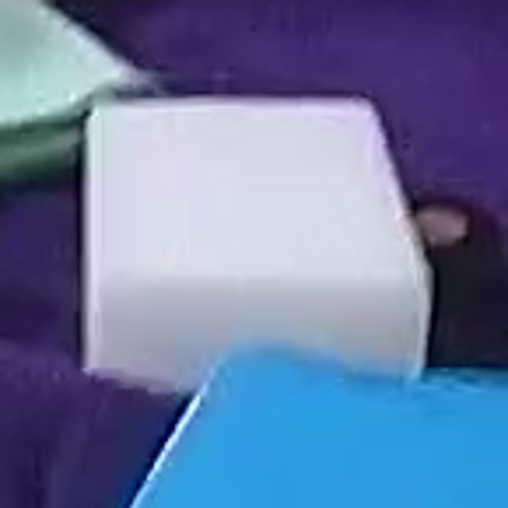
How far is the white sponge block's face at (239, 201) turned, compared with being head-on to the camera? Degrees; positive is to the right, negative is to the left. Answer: 0
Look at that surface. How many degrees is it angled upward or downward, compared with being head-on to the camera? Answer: 67° upward
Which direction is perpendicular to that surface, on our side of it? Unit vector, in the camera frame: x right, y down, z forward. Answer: [0.00, -0.91, -0.41]
